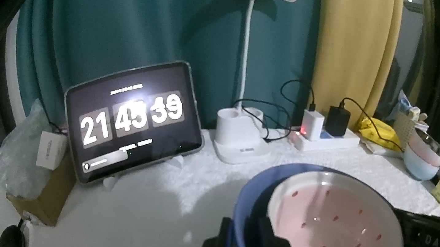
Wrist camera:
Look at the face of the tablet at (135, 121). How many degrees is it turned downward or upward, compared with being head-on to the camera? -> 8 degrees up
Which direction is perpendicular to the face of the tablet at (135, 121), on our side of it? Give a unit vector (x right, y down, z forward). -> (0.40, -0.12, -0.91)
